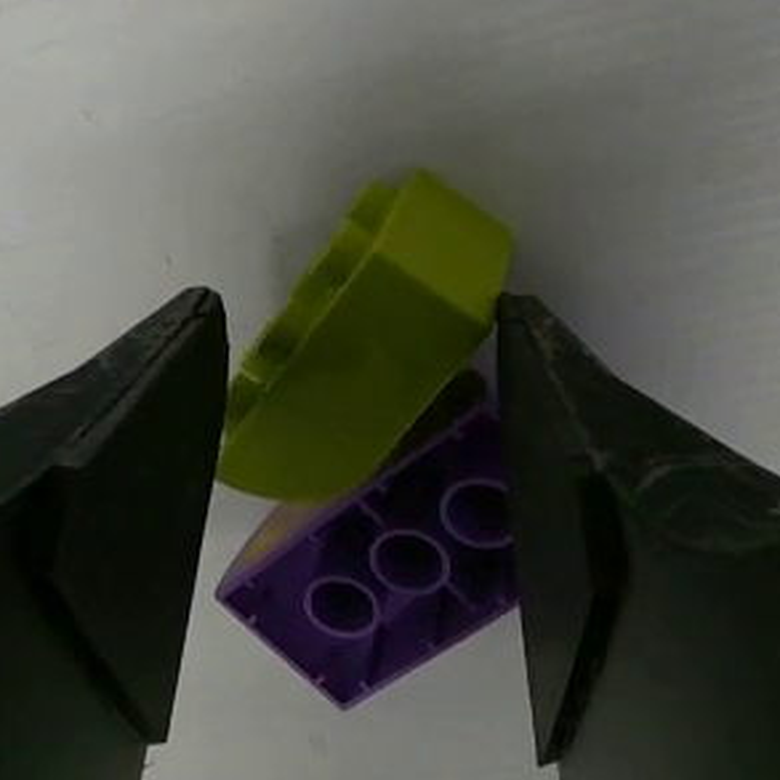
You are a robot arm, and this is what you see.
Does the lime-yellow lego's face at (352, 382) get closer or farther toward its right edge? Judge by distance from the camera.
closer

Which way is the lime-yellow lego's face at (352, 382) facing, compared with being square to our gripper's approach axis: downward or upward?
up

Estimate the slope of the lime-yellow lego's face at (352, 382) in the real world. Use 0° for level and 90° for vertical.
5°

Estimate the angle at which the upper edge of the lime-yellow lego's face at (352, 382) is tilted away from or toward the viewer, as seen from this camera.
27° toward

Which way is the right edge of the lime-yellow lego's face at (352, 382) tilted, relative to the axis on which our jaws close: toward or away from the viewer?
toward

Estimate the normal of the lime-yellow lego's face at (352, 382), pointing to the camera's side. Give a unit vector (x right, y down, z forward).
x=-0.20, y=0.45, z=-0.87

